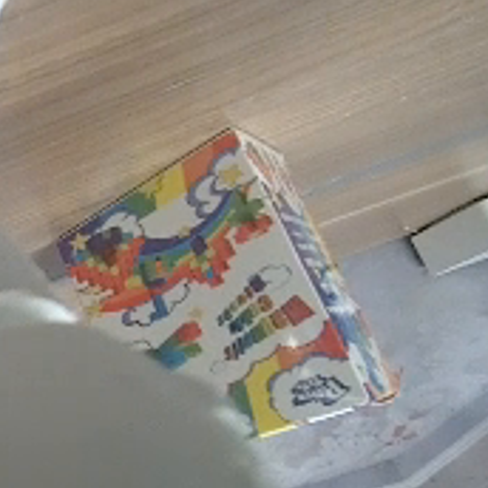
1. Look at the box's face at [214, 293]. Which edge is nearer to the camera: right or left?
The right edge
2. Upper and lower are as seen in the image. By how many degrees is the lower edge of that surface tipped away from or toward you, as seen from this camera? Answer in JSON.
{"direction": "toward", "degrees": 3}
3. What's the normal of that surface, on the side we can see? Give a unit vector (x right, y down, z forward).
x=-0.19, y=-0.10, z=-0.98
